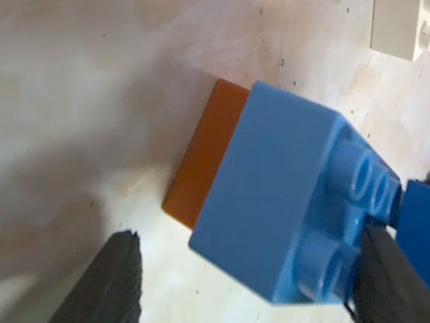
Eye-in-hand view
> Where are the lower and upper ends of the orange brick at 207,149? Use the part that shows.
175,220 and 236,83
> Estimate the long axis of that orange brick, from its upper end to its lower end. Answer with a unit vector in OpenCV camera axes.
(-0.44, 0.90, 0.00)
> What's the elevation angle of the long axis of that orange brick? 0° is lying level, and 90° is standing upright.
1°
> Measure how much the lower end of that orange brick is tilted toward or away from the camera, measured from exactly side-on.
1° toward
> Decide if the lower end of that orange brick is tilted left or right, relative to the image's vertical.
Left
